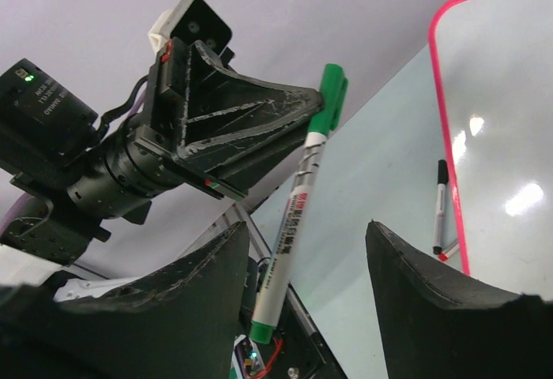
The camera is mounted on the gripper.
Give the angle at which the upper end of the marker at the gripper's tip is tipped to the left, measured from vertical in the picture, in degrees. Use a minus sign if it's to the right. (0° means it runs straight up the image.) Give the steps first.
Ends: upper (341, 66); lower (255, 341)
Result: -17

